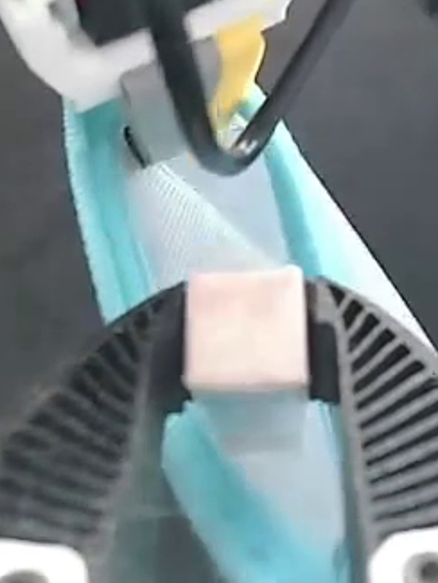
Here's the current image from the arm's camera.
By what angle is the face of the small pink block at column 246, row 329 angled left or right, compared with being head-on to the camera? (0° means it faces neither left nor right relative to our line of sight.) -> Left by 3°.
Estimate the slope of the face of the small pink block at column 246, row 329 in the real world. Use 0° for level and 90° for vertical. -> 28°.
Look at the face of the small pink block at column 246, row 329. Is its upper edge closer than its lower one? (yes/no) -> No.
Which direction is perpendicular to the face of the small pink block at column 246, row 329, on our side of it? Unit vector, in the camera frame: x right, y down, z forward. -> x=-0.08, y=-0.25, z=-0.97
